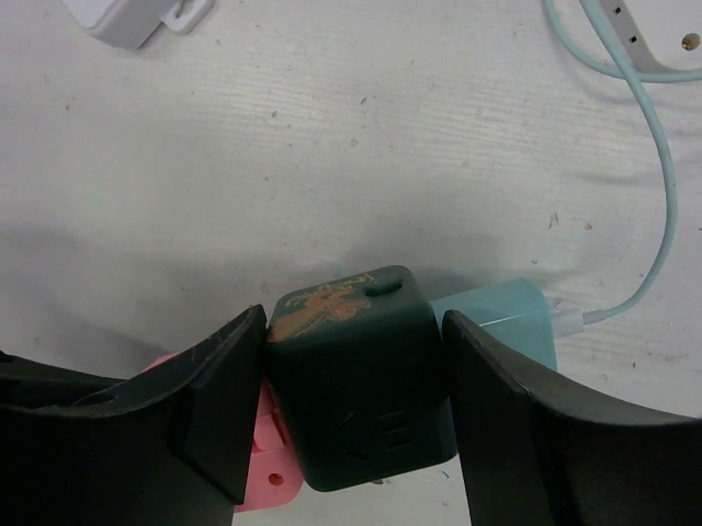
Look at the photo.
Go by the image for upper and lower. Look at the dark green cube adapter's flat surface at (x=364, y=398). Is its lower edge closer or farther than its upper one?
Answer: farther
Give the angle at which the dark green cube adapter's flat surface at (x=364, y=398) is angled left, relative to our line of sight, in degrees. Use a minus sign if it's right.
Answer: -4
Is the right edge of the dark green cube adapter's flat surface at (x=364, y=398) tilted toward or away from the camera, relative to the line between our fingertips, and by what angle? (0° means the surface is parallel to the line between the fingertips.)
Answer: 3 degrees away
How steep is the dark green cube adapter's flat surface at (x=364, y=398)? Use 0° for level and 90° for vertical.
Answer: 15 degrees
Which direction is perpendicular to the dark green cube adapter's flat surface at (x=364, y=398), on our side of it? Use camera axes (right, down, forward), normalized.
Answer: (0.03, 0.23, -0.97)
